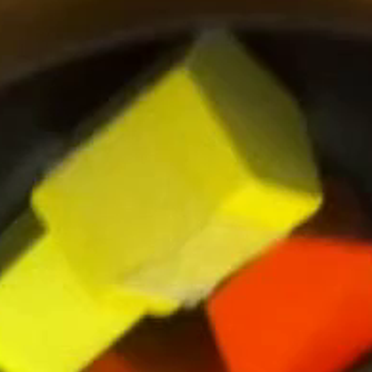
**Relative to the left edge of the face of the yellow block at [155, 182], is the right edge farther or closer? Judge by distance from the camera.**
Closer

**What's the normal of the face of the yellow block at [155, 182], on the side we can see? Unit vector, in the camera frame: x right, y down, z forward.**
x=-0.39, y=0.20, z=-0.90

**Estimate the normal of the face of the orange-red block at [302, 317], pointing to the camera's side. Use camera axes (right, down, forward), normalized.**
x=0.08, y=0.44, z=-0.89

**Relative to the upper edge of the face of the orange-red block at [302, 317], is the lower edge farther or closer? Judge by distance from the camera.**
Farther

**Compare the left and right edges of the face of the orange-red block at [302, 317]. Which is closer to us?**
The left edge

